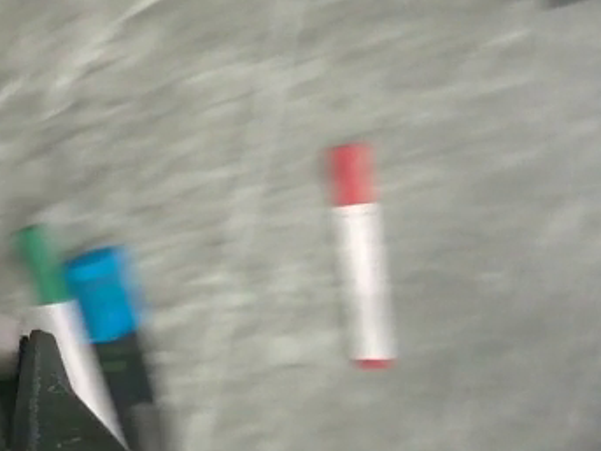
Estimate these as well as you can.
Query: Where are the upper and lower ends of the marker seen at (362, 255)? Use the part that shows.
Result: (349, 144) and (375, 368)
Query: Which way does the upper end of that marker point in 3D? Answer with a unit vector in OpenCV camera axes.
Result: (-0.14, -0.95, -0.27)
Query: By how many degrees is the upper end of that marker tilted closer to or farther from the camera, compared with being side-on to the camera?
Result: 19 degrees closer to the camera
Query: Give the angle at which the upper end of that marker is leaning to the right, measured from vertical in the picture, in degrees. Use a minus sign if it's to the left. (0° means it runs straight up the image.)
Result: -7
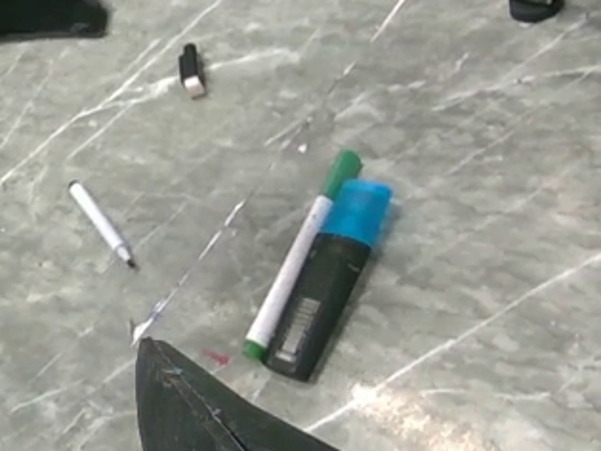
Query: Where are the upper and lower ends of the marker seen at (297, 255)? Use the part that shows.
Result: (348, 149) and (248, 357)
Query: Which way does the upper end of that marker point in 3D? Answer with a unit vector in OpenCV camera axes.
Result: (0.38, -0.84, 0.40)
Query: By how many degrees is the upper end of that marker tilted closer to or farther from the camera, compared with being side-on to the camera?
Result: 22 degrees farther from the camera
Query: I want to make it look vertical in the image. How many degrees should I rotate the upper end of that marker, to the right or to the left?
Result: turn it 26 degrees to the left
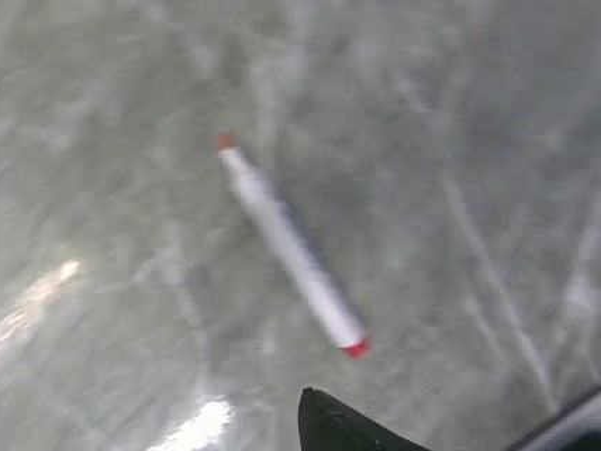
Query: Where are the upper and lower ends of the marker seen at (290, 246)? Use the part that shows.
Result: (217, 137) and (362, 355)
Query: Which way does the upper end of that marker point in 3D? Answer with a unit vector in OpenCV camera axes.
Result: (-0.56, -0.83, -0.06)
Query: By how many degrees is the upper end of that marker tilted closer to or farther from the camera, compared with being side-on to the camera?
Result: 5 degrees closer to the camera
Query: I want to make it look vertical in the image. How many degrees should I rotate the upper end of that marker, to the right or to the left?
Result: turn it 34 degrees to the right
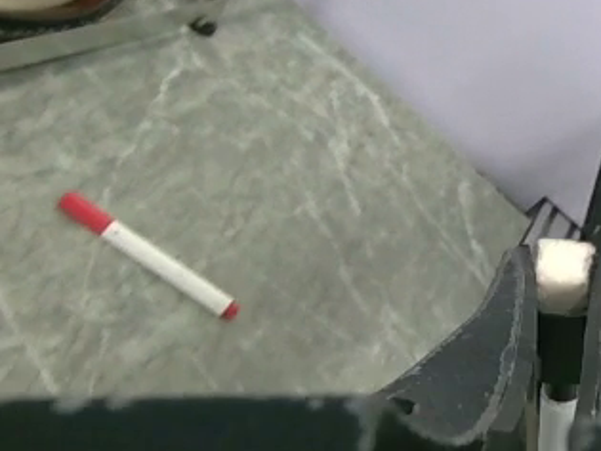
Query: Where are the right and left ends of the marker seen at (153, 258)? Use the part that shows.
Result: (236, 314) and (62, 197)
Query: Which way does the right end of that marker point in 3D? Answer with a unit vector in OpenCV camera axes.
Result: (0.79, 0.62, 0.04)
